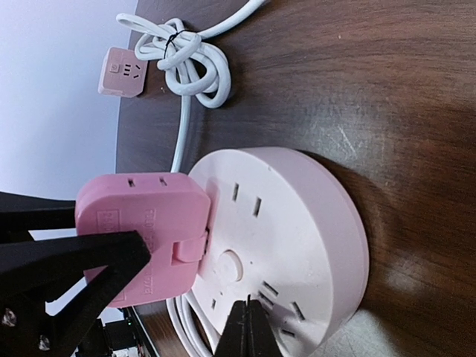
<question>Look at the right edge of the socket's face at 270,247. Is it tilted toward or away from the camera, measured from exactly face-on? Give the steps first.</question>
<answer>Normal (right, down, forward): (-0.76, 0.07, -0.65)
Result: toward</answer>
